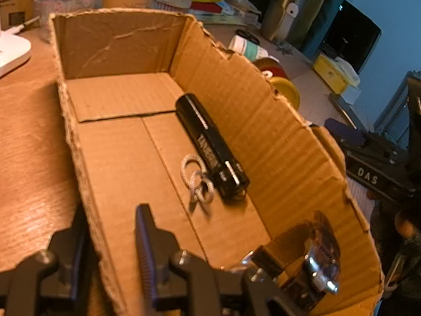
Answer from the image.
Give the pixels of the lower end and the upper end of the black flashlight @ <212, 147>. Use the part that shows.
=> <239, 201> and <181, 96>
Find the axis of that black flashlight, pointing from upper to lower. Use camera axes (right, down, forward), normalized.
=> x=0.44, y=0.80, z=-0.41
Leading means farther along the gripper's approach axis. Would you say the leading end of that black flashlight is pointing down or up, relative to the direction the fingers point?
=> up
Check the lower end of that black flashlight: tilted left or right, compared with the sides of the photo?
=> right
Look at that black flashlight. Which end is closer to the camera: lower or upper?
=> lower
